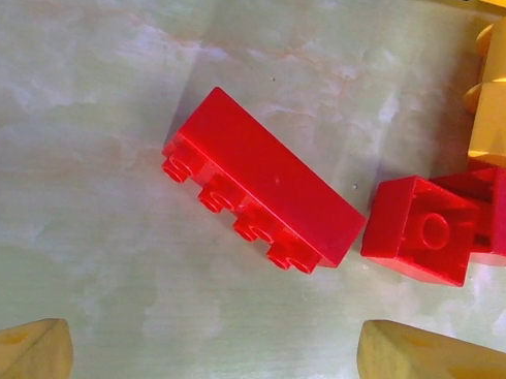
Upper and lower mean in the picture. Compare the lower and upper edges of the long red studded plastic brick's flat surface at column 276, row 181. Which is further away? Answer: upper
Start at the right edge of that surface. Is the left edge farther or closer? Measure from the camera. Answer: closer
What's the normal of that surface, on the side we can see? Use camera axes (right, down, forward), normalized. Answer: (0.39, -0.11, -0.92)
